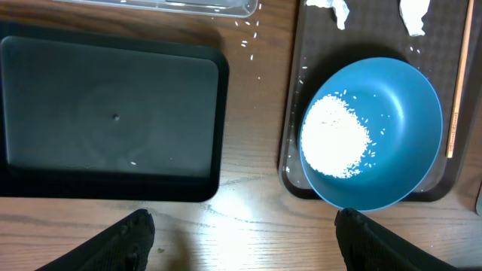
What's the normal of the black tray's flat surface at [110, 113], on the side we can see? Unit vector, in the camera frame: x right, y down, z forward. [0.15, 0.19, -0.97]
